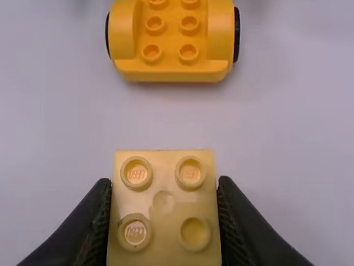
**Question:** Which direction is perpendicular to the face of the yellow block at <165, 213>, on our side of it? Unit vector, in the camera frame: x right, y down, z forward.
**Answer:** (0.02, -0.32, -0.95)

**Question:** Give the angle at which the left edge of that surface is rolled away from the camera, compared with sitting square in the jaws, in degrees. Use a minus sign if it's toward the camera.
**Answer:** 0

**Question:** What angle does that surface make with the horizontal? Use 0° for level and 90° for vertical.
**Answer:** 6 degrees.

